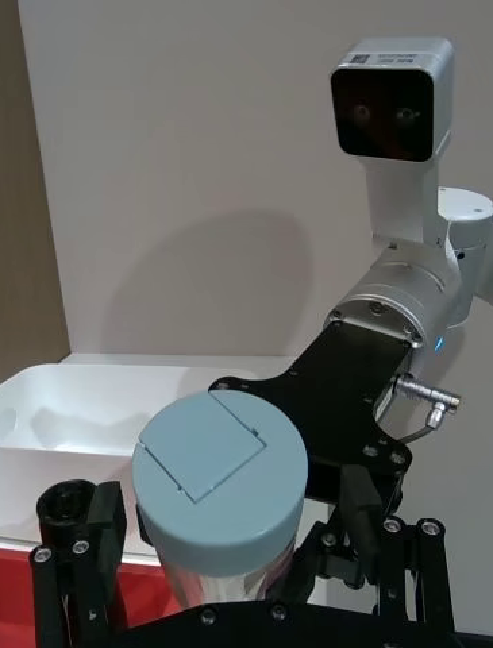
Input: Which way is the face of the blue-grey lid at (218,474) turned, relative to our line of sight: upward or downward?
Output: Up
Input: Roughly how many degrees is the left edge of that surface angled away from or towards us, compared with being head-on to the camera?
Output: 6 degrees away
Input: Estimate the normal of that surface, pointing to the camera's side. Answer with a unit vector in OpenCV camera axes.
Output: (-0.05, -0.72, -0.69)
